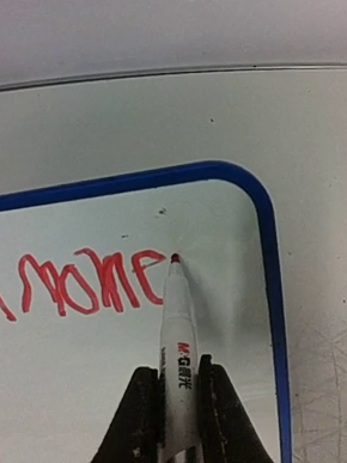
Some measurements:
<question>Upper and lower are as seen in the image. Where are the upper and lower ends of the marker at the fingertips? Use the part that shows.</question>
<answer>x=176, y=254 and x=181, y=462</answer>
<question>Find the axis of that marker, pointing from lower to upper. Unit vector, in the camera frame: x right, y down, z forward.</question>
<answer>(0.00, -0.39, 0.92)</answer>
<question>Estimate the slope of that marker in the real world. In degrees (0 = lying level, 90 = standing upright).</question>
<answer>31°.</answer>
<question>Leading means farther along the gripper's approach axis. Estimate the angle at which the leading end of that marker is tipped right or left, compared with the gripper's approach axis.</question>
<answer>1° left.</answer>
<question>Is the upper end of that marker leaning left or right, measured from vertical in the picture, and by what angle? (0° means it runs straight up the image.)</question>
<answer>1° left.</answer>
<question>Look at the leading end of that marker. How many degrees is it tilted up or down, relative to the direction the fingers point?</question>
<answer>11° down.</answer>
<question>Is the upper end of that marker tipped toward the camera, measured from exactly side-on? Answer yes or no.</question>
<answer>No.</answer>
